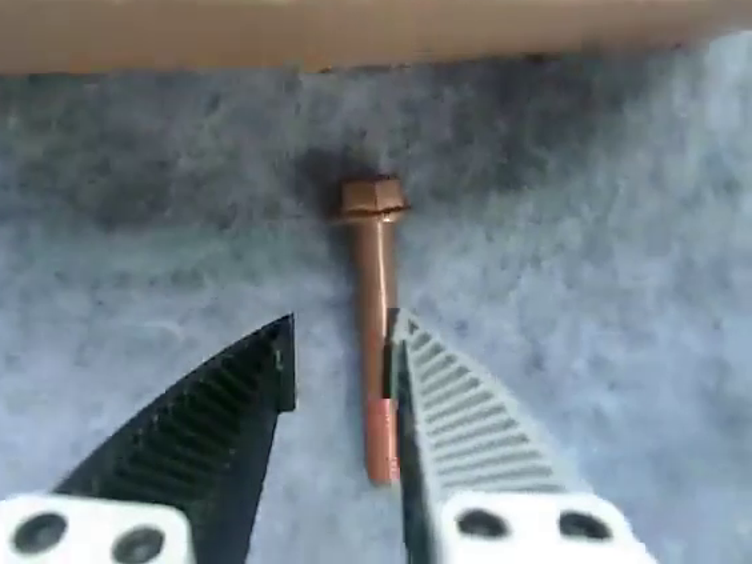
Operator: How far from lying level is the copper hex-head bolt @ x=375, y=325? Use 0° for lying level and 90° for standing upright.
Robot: 3 degrees
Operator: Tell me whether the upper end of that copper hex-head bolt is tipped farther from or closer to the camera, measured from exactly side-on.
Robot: closer to the camera
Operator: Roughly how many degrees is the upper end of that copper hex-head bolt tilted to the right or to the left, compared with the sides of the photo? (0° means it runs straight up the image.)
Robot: to the left by 1 degree
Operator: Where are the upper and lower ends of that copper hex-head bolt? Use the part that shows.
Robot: x=372, y=178 and x=379, y=484
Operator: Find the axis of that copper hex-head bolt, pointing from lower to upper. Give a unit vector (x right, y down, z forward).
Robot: [-0.02, -0.97, -0.25]
